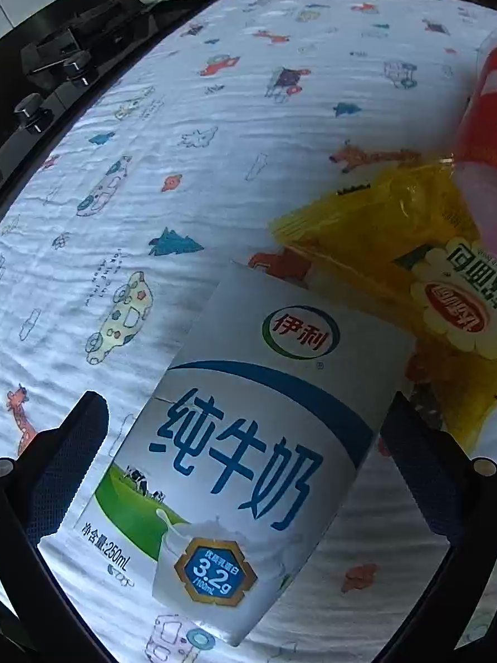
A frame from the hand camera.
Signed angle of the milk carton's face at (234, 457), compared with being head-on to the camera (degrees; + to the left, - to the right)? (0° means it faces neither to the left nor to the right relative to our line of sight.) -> 14
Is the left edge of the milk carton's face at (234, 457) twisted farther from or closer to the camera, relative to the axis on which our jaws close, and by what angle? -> Farther by 13 degrees
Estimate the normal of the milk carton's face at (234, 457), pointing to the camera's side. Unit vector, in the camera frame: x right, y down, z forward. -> (-0.20, -0.33, -0.92)
